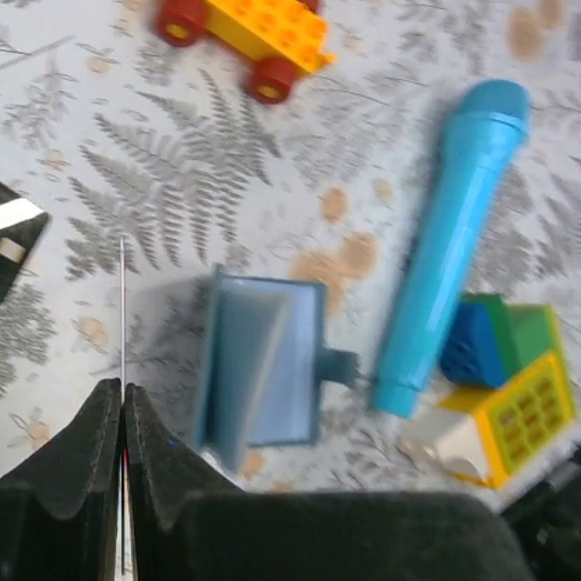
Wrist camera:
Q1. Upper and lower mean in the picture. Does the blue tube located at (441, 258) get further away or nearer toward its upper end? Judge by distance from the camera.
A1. Further away.

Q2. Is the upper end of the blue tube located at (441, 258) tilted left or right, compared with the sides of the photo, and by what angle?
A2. Right by 18 degrees.

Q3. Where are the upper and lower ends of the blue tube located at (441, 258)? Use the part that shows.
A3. (499, 80) and (391, 413)

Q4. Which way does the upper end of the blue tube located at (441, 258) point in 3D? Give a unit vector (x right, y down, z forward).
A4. x=0.29, y=-0.94, z=0.17

